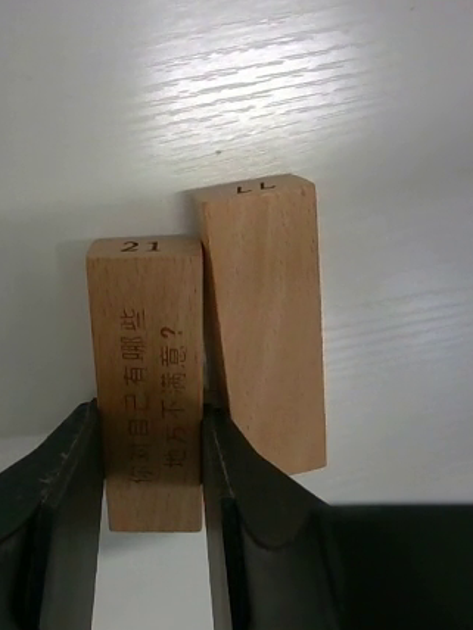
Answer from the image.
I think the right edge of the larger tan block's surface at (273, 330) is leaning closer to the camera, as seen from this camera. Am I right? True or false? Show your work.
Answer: Normal (right, down, forward): [0.26, 0.33, -0.91]
Result: false
